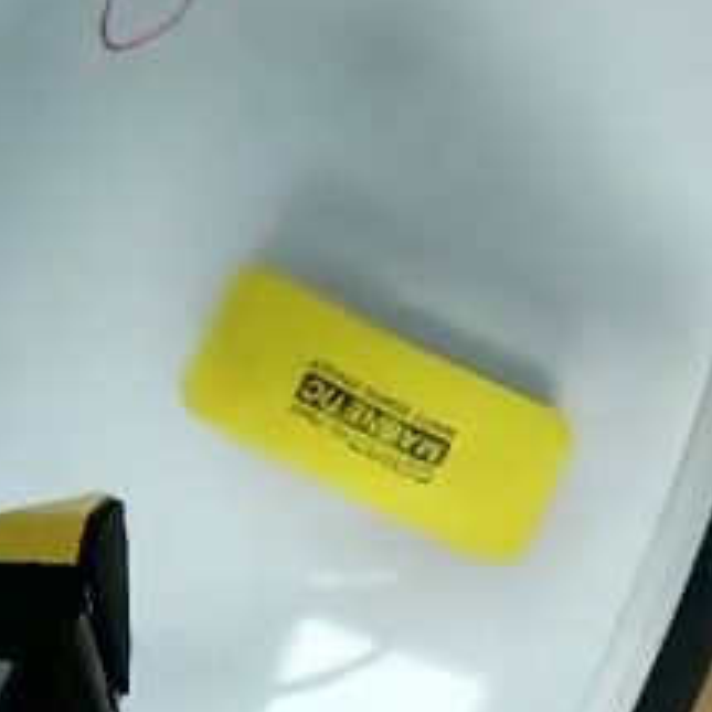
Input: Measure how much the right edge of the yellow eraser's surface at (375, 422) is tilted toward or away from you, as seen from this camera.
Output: toward me by 1°
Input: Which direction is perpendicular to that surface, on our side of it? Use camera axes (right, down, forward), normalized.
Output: (-0.05, -0.11, -0.99)
